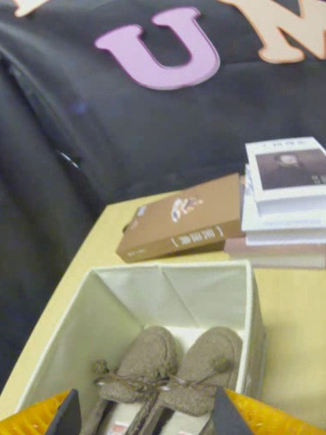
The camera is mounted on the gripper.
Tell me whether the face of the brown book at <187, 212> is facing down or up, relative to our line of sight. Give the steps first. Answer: Normal (right, down, forward): (-0.52, -0.73, -0.44)
Result: Up
